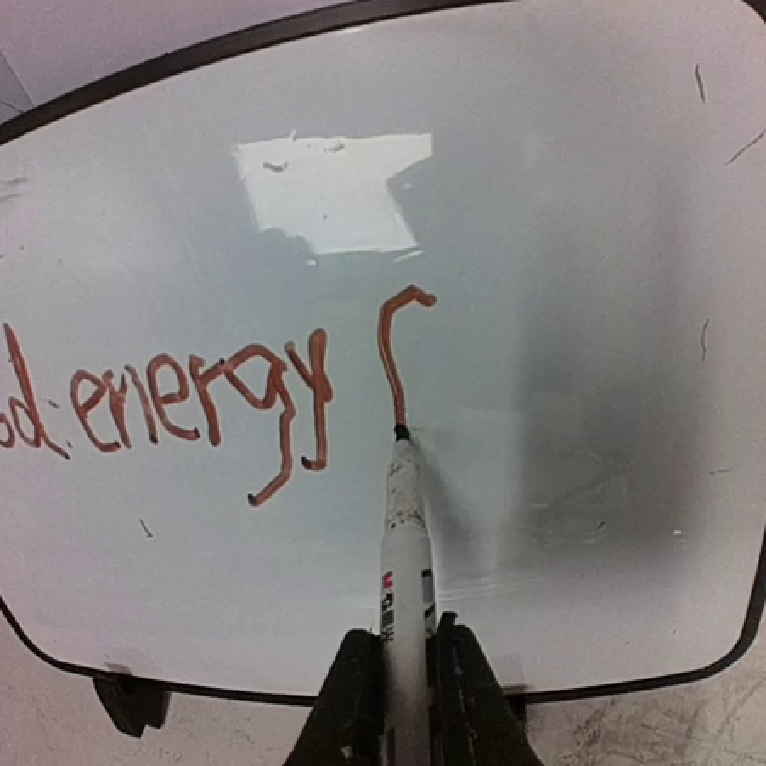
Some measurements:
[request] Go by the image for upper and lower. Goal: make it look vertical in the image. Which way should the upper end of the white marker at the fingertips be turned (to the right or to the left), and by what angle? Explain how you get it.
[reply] Ends: upper (404,427); lower (410,765)
Result: Turn it 1° to the right.
